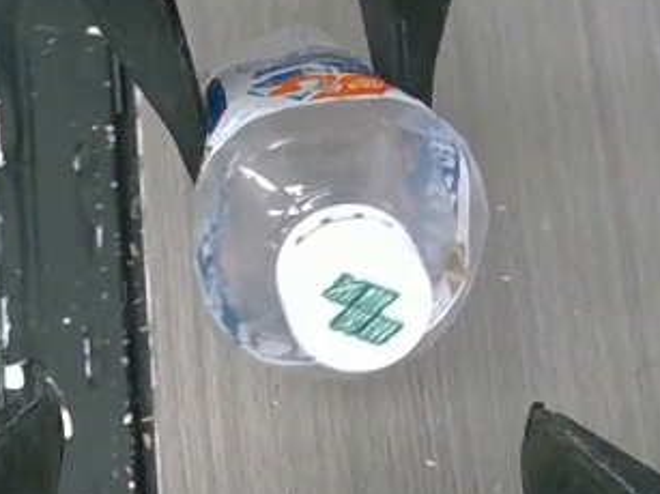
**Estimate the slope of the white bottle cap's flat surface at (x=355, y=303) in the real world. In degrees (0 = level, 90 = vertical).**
27°

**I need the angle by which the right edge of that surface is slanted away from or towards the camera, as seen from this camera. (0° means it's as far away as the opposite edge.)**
8° away

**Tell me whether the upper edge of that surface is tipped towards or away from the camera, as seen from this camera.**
towards

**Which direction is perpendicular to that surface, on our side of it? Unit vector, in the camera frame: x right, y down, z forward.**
(0.10, 0.25, -0.96)

